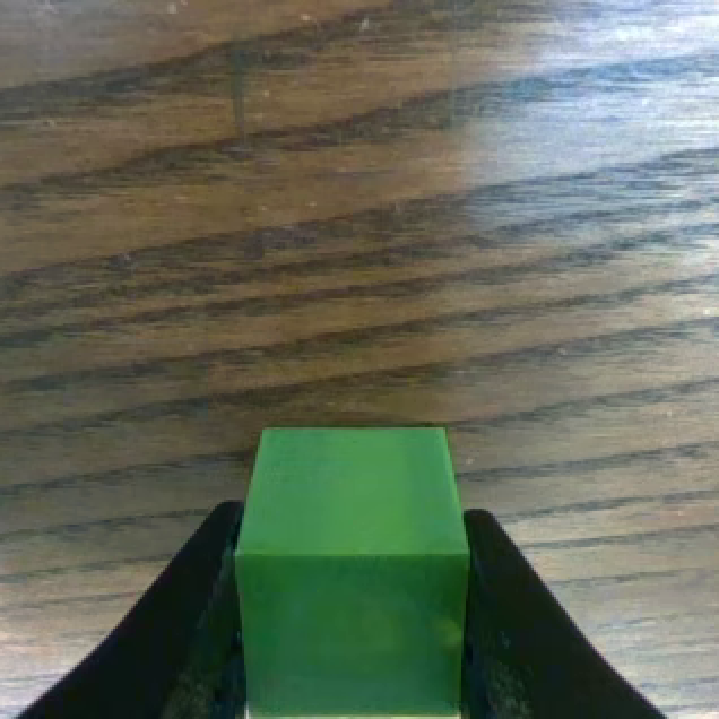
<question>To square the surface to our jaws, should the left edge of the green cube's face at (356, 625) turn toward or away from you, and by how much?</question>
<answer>turn it 1° away from me</answer>
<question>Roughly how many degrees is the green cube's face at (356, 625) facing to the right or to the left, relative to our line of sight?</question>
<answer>0°</answer>
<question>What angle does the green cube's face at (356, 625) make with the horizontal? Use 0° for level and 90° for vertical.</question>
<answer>7°</answer>
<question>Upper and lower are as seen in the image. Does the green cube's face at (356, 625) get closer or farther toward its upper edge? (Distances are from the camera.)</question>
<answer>closer</answer>
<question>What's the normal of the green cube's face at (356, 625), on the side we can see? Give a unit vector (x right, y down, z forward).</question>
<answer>[0.01, 0.30, -0.95]</answer>
